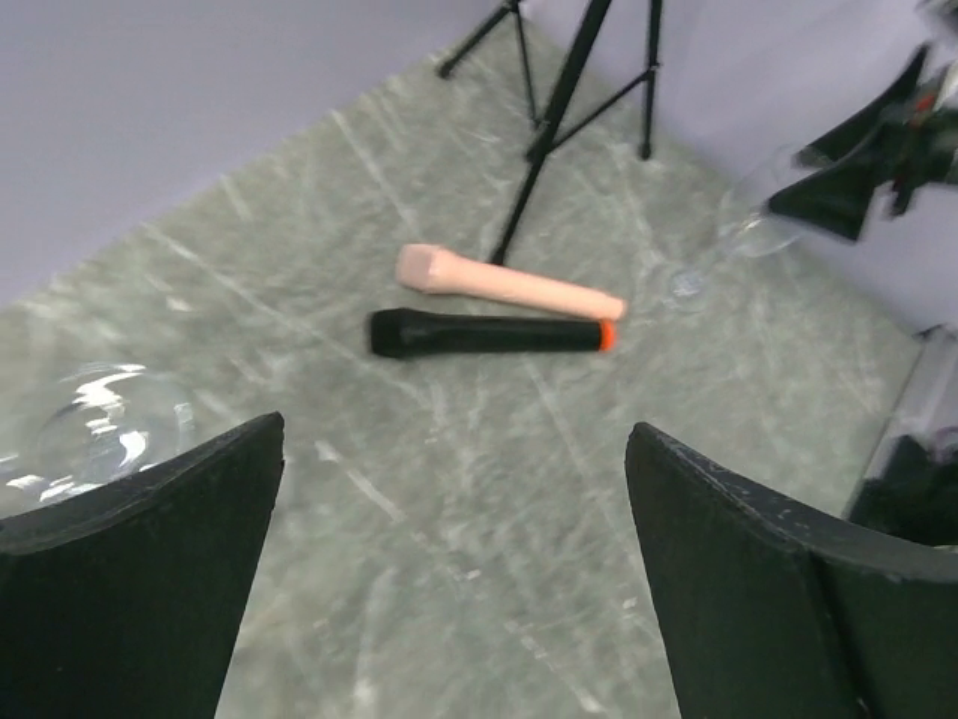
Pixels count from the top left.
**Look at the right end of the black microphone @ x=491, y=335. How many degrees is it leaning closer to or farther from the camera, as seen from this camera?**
Farther from the camera by 21 degrees

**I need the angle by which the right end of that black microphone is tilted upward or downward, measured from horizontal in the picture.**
Downward by 1 degree

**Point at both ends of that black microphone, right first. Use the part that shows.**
x=614, y=338 and x=368, y=332

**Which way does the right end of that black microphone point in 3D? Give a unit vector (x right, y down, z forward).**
[0.95, 0.01, 0.32]

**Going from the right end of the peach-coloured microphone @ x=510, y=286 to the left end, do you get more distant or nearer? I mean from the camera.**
Nearer

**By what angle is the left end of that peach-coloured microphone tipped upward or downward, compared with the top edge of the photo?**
Upward by 12 degrees

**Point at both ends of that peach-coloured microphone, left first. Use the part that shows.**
x=397, y=263 and x=624, y=310

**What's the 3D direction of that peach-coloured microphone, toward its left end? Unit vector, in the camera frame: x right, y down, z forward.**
[-0.95, -0.16, -0.25]

